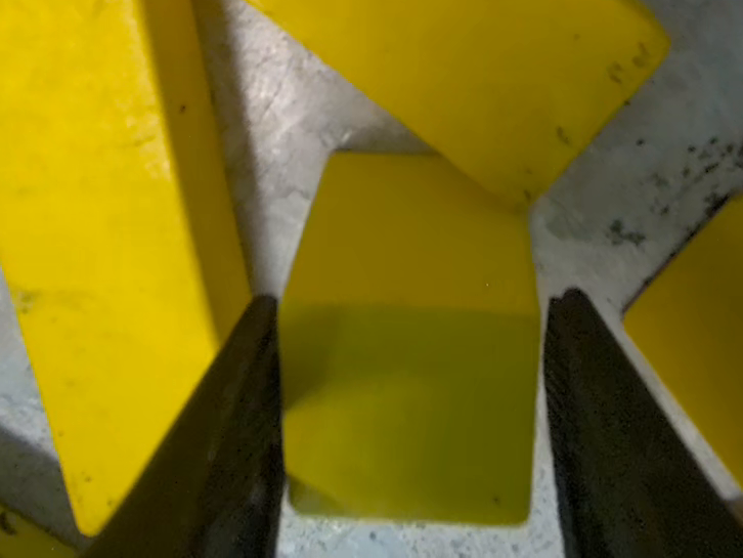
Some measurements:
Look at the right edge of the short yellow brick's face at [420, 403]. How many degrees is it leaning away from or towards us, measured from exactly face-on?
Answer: 1 degree towards.
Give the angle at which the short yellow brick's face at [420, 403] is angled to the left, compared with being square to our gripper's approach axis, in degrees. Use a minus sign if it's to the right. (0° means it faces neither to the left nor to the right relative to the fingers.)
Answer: 2
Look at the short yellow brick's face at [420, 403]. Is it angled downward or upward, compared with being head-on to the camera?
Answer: Down.
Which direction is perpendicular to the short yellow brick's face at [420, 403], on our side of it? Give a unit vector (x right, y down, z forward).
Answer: x=-0.07, y=0.58, z=-0.81
